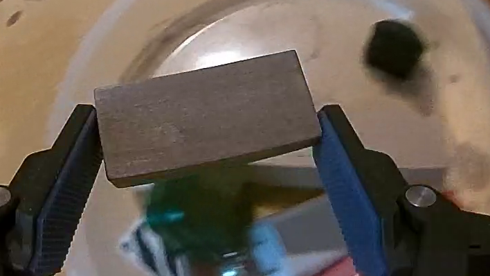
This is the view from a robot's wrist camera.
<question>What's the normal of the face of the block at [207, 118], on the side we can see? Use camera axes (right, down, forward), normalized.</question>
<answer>[0.00, -0.30, -0.95]</answer>
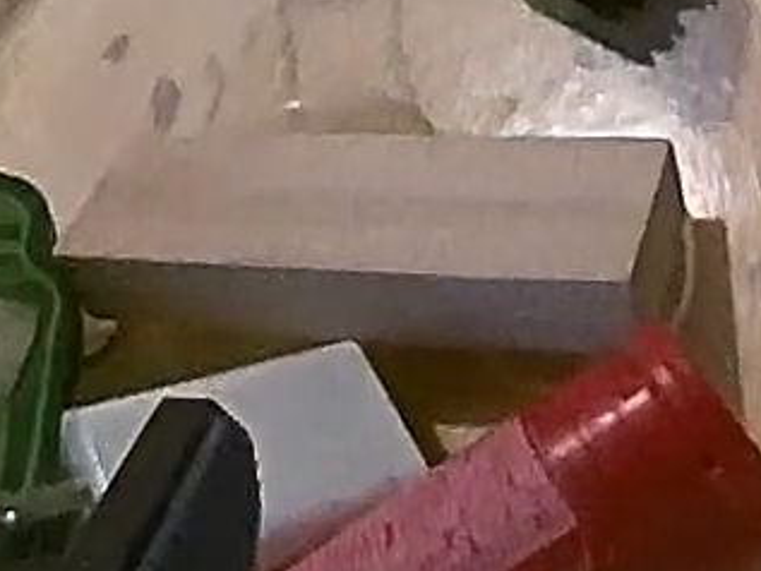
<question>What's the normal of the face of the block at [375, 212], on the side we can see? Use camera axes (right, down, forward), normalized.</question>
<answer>[-0.29, -0.66, -0.69]</answer>
